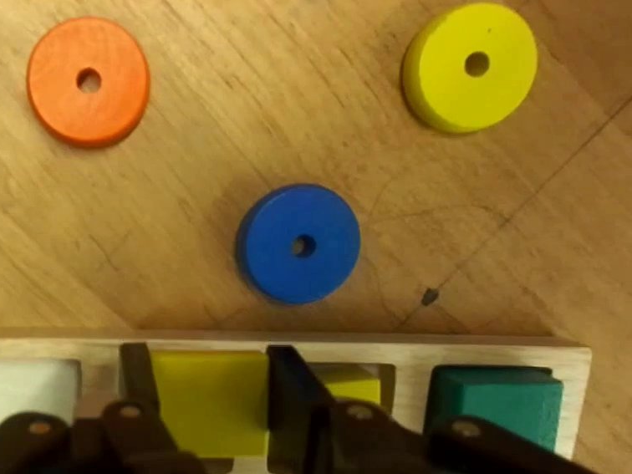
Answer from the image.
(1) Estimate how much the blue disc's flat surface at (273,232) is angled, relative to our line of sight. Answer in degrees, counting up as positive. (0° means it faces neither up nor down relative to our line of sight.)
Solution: -4
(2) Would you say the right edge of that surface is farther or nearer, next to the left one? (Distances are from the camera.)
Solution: farther
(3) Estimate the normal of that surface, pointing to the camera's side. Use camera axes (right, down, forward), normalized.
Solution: [0.33, 0.08, -0.94]
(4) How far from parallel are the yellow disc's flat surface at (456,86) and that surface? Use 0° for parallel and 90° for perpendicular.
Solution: 1°
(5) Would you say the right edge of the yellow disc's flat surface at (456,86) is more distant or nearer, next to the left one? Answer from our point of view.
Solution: more distant
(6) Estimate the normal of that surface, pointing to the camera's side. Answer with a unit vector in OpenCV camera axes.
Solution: [0.35, 0.08, -0.93]
